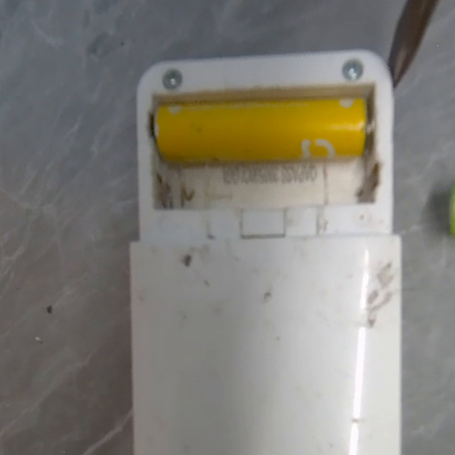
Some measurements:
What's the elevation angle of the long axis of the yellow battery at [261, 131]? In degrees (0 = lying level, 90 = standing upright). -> 16°
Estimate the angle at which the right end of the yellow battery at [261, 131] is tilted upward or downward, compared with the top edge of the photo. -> Up by 2°
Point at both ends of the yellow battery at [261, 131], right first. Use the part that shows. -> [366, 128] and [154, 134]
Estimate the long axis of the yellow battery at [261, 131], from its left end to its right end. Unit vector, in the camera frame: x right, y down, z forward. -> (0.98, -0.02, -0.18)
